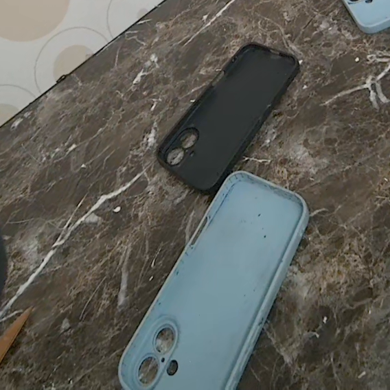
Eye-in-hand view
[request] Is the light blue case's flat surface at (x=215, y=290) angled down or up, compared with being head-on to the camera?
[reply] up
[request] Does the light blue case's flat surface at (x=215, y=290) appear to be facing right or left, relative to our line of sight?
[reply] left
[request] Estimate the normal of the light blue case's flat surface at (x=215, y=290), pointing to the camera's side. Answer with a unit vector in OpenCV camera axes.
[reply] x=-0.41, y=-0.50, z=-0.77
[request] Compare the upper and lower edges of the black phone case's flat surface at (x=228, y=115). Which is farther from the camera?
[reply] the upper edge
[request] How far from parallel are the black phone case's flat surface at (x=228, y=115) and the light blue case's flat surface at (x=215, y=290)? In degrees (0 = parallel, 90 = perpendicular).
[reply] 1 degree
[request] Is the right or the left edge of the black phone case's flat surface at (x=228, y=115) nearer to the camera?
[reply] the right edge
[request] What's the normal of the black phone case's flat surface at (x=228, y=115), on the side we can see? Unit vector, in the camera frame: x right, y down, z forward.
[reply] x=-0.40, y=-0.50, z=-0.77
